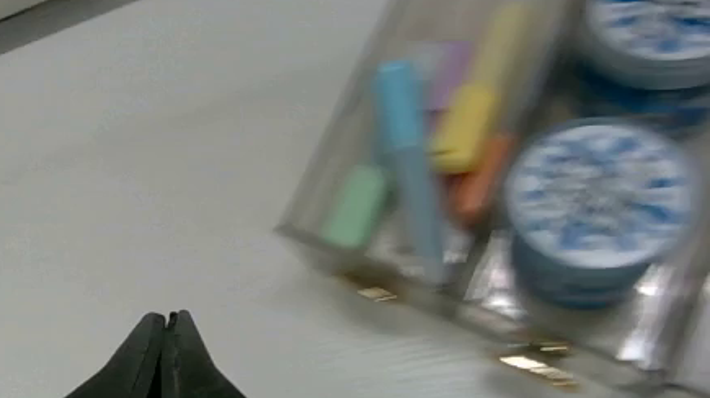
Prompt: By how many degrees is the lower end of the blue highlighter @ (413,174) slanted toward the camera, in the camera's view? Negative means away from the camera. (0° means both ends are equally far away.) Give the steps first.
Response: Ends: lower (435,285); upper (390,62)
Axis, upper to lower (right, down, forward): (0.16, 0.92, -0.35)
Result: 22

